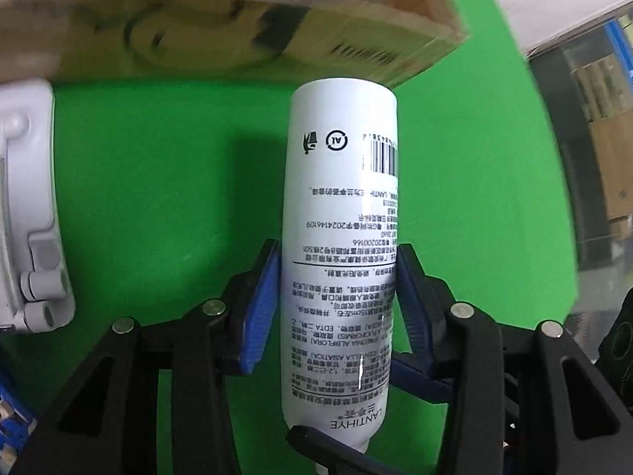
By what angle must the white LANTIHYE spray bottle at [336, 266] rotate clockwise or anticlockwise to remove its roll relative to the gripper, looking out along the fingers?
turn it 4 deg anticlockwise
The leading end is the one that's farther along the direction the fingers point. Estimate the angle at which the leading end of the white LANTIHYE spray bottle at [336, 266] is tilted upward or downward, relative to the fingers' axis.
66 deg up
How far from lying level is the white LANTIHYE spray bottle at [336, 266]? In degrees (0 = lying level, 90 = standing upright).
9 deg
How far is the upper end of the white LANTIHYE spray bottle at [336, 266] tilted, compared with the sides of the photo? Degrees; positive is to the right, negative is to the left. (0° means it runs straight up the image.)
4
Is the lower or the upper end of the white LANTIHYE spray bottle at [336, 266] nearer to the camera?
upper
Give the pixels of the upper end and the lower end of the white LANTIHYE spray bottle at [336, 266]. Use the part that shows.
[349, 78] and [321, 450]
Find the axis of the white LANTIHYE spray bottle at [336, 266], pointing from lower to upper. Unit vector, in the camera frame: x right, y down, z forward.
[0.08, -0.99, -0.07]
